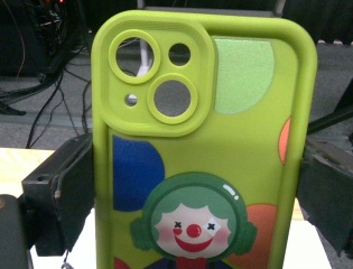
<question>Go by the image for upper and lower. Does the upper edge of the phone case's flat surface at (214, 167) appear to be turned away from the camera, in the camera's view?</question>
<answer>No</answer>
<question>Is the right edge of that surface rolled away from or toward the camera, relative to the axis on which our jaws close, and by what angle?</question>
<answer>Toward the camera by 1 degree</answer>
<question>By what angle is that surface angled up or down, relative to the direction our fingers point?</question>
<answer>Up by 7 degrees</answer>
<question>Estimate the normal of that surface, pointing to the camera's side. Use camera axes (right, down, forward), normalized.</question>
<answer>(0.02, 0.18, -0.98)</answer>
